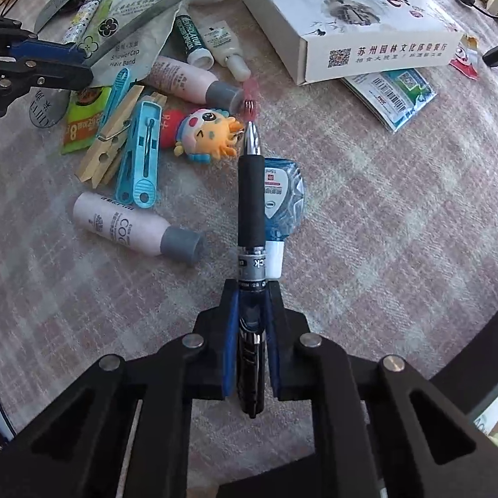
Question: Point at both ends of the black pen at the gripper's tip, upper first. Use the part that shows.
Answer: x=251, y=121 and x=250, y=417

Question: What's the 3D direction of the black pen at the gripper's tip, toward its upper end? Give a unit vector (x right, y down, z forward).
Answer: x=0.00, y=-1.00, z=-0.07

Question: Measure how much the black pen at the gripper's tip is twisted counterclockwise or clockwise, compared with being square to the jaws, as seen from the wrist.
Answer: 0°

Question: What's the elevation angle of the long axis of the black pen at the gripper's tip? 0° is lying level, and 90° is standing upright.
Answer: 7°

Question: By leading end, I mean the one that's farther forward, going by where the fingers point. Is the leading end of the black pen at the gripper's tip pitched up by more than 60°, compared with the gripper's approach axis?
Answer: yes

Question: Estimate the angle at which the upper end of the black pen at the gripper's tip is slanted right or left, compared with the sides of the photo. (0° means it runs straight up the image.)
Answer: 0°

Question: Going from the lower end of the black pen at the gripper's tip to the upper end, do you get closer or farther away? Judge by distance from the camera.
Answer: closer

